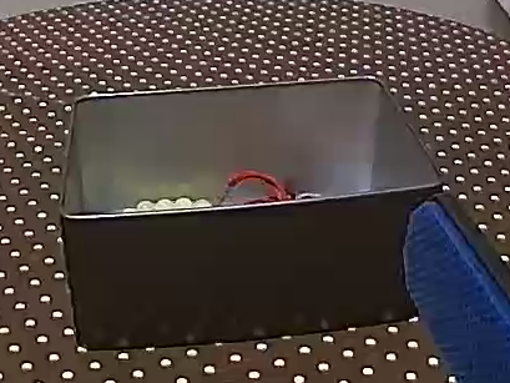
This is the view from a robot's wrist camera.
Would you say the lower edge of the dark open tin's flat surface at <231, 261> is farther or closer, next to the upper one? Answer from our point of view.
farther
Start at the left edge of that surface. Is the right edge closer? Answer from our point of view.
nope
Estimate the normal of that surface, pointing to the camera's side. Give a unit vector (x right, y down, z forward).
x=0.15, y=0.56, z=-0.82
